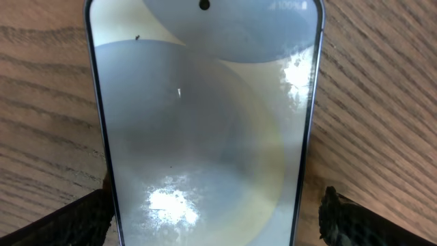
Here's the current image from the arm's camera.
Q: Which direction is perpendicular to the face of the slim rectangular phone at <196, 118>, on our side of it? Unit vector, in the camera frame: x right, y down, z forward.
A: (0.06, 0.29, -0.95)
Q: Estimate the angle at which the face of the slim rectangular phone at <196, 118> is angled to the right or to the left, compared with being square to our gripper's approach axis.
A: right by 4°
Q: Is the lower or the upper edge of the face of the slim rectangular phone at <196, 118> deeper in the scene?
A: lower
